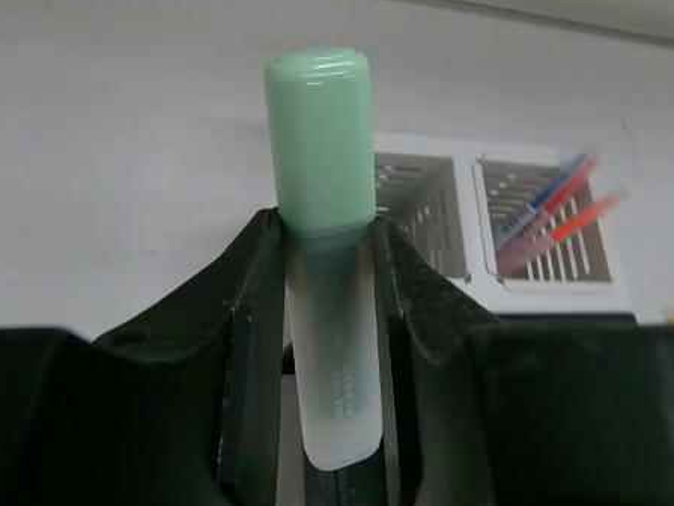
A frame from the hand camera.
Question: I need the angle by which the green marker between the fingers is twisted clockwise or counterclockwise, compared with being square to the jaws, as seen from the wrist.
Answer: 3 deg counterclockwise

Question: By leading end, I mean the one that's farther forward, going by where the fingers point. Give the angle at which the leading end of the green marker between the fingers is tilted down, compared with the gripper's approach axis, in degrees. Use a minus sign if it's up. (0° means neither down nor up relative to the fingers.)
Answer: -58

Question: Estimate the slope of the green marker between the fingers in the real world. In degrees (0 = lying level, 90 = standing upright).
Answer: 44 deg

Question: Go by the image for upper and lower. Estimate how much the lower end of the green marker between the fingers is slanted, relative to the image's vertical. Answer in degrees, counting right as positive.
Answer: 4

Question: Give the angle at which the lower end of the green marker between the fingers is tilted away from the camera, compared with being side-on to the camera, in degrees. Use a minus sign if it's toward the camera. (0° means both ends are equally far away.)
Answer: 31

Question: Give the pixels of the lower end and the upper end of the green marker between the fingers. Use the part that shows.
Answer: (344, 468) and (312, 49)

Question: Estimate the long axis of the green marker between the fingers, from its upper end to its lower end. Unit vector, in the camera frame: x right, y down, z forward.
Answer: (0.07, 0.88, 0.47)

